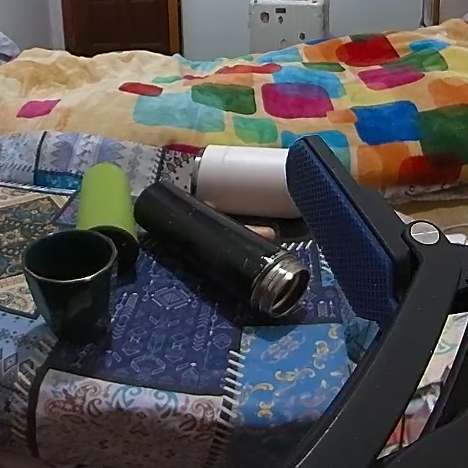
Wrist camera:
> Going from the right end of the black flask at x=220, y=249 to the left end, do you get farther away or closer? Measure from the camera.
Farther away
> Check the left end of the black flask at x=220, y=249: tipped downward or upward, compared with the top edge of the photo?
Up
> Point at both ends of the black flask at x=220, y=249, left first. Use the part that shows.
x=142, y=191 and x=299, y=303
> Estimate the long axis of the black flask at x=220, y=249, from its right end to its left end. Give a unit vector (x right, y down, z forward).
x=-0.69, y=-0.47, z=0.55
